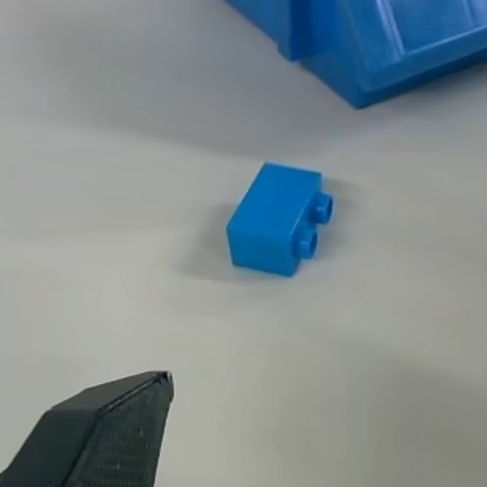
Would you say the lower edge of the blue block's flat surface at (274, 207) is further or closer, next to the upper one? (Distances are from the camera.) closer
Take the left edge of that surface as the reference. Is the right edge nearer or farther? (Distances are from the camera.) nearer
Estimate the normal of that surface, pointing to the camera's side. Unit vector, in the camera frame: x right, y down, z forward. [-0.16, -0.75, -0.64]
